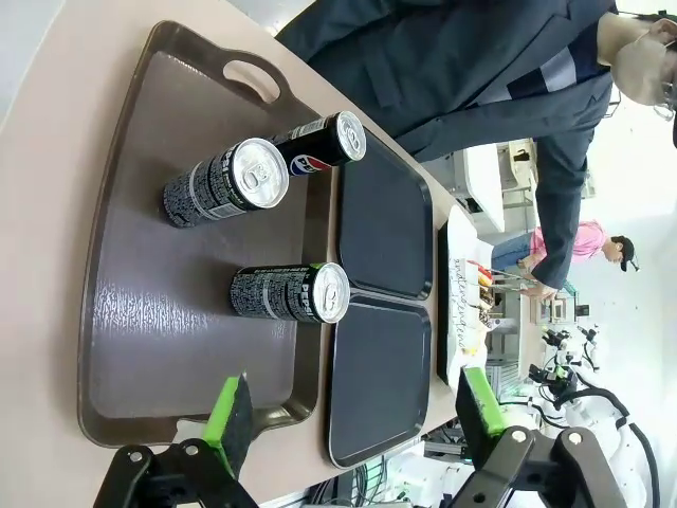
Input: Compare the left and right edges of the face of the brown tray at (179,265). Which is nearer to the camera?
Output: Left
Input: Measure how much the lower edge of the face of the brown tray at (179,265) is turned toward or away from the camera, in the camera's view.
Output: Toward by 4°
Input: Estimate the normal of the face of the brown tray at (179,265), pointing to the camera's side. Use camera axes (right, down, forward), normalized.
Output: [0.80, -0.09, -0.59]
